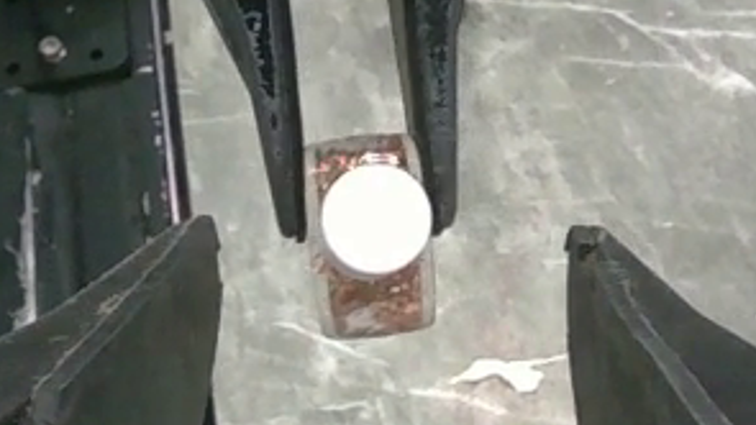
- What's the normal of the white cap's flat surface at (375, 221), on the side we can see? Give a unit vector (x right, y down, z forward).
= (-0.03, -0.24, -0.97)
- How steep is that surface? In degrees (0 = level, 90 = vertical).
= 9 deg.
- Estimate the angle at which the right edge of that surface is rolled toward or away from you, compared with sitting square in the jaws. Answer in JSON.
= {"direction": "away", "degrees": 1}
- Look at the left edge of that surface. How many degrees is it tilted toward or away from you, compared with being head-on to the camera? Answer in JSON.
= {"direction": "away", "degrees": 2}
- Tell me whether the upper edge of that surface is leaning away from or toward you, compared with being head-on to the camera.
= Away.
